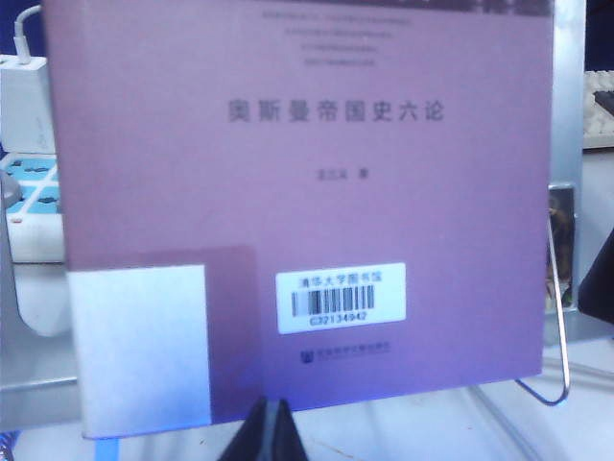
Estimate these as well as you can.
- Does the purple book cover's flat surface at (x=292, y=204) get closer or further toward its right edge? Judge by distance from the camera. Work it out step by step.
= Normal (right, down, forward): [0.23, 0.12, -0.97]
Result: Further.
